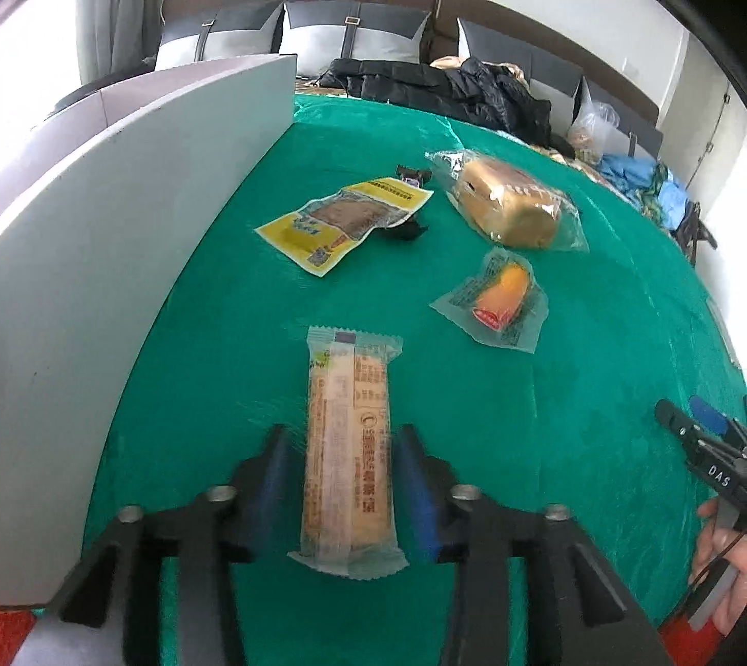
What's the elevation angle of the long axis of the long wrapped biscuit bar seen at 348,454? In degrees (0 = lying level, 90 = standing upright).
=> 1 degree
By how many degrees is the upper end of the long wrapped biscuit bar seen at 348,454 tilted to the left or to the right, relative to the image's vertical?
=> 1 degree left
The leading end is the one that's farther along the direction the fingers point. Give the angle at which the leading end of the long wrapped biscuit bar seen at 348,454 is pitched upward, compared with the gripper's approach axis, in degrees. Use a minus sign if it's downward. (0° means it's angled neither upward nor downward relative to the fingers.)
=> 44
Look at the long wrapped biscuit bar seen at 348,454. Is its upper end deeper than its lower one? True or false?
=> true
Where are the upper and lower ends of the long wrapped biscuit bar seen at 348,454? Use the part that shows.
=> 346,327 and 349,579
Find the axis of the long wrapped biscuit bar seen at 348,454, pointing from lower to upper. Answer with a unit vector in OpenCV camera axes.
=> x=-0.06, y=-0.83, z=0.55
